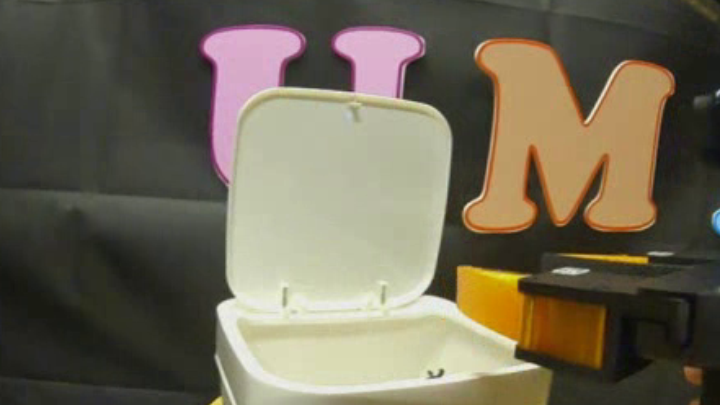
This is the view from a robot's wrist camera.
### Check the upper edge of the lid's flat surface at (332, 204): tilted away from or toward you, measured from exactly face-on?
Toward.

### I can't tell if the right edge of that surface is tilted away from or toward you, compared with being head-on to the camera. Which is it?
Away.

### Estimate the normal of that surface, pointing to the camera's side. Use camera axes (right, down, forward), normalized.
(0.37, 0.15, -0.92)

